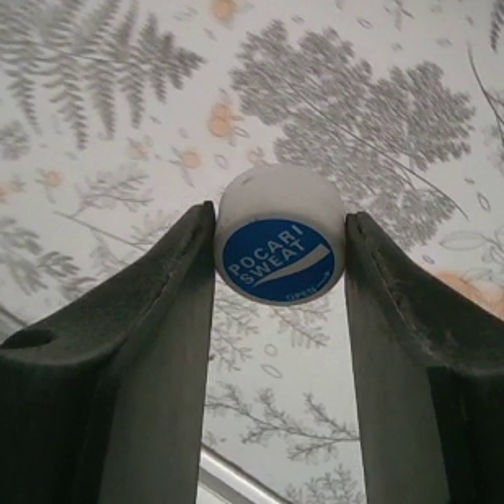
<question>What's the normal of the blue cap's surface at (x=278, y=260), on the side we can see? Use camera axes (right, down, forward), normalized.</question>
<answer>x=-0.10, y=0.69, z=-0.72</answer>
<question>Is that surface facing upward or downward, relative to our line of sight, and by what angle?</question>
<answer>down by 44 degrees</answer>
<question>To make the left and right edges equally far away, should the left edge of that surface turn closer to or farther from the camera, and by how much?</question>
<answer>turn it closer to the camera by 6 degrees</answer>
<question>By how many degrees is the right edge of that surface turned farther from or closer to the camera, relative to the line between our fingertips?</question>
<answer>closer by 3 degrees</answer>
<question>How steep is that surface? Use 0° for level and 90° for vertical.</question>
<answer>33 degrees</answer>
